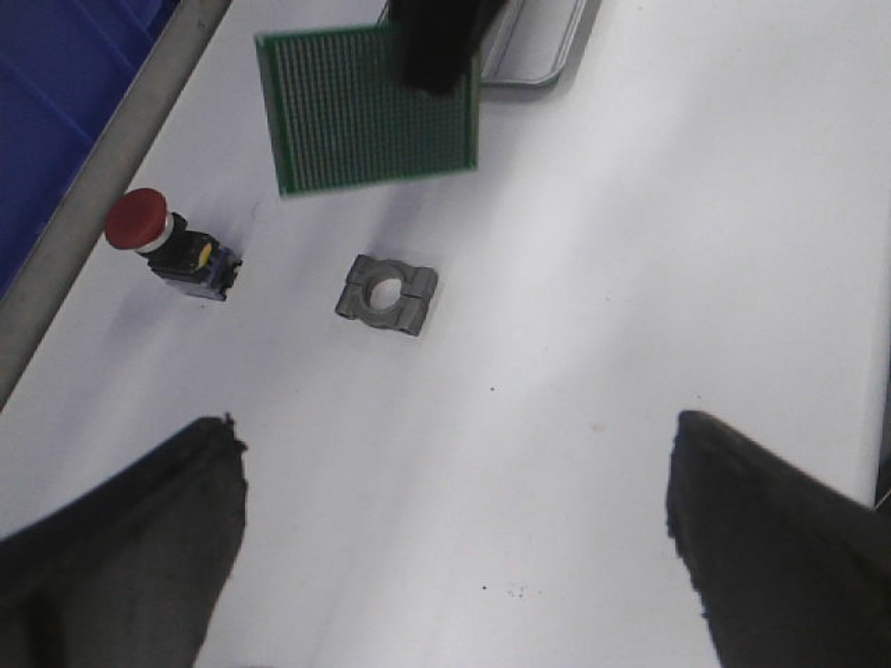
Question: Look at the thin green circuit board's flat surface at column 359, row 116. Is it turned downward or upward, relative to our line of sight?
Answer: Down.

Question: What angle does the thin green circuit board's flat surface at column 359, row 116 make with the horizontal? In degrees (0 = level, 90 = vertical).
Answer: 66 deg.

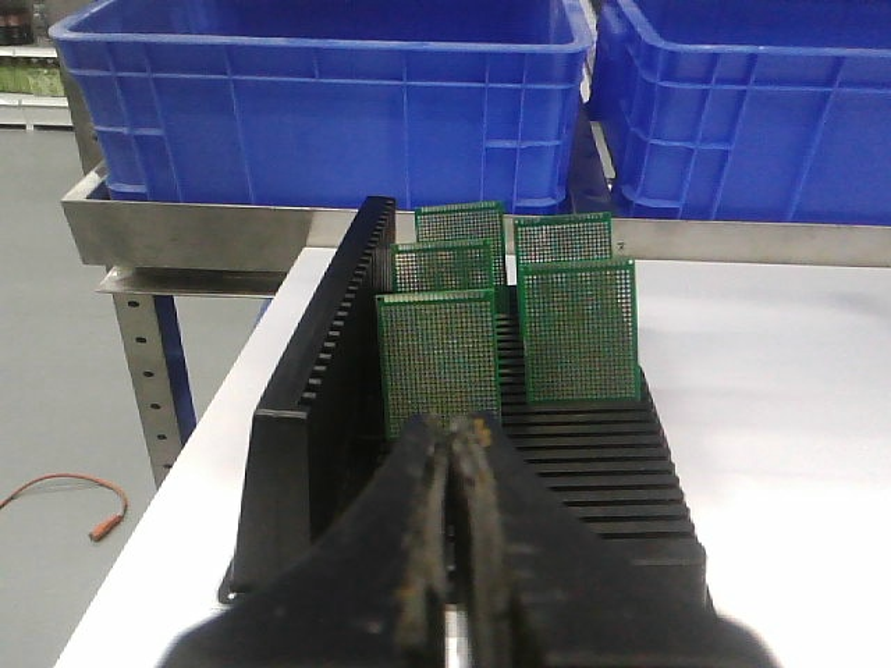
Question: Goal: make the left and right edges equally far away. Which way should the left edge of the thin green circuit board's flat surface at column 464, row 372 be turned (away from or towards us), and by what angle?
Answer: Turn it towards us by 1 deg.

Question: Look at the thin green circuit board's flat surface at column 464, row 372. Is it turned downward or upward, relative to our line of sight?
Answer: Down.

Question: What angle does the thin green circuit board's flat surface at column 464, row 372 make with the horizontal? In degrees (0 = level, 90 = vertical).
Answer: 74 deg.

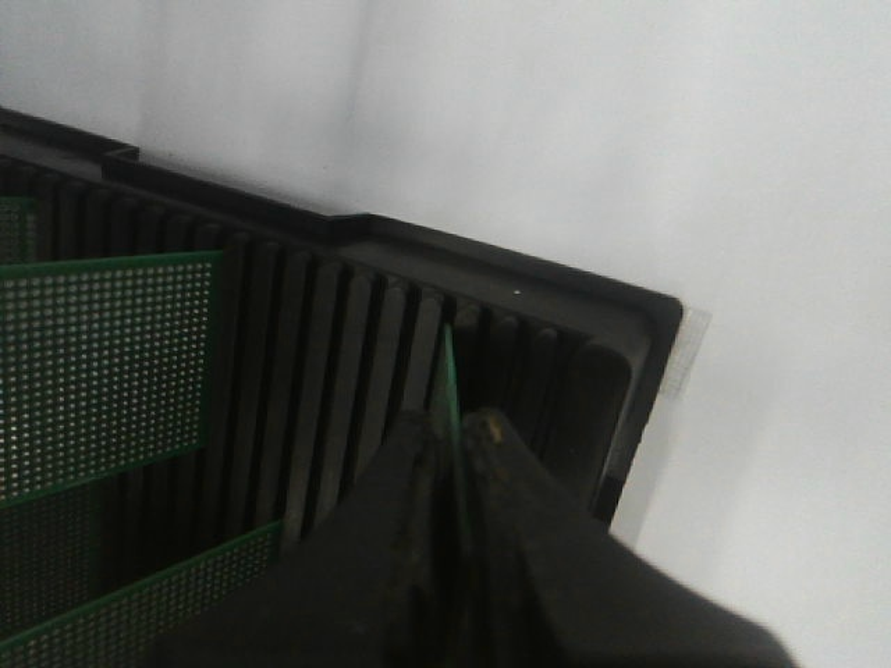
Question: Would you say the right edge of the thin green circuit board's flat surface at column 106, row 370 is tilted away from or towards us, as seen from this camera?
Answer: Away.

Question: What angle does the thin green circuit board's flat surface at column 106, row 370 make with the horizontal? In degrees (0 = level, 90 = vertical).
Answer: 67 deg.

